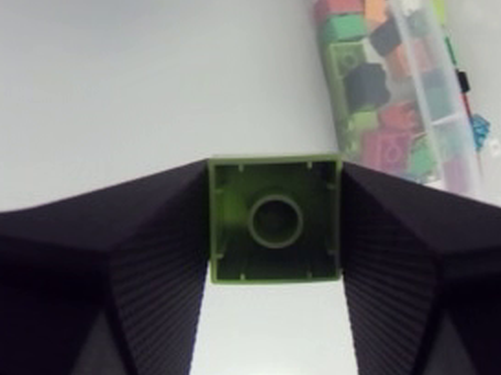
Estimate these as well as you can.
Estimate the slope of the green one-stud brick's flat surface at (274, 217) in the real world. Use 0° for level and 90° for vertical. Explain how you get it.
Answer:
Normal (right, down, forward): (-0.08, 0.27, -0.96)
Up: (0.21, -0.10, -0.97)
Result: 27°
